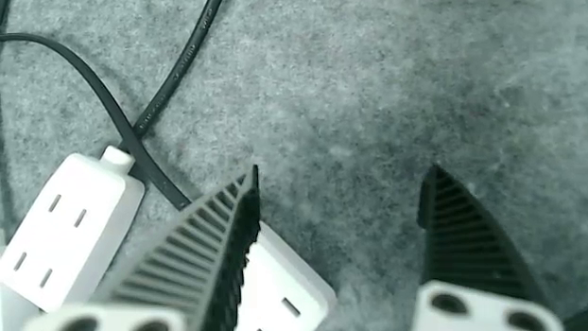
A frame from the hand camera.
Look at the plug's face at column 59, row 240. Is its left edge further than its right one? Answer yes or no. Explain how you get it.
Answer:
Normal (right, down, forward): (-0.10, -0.17, -0.98)
Result: Yes.
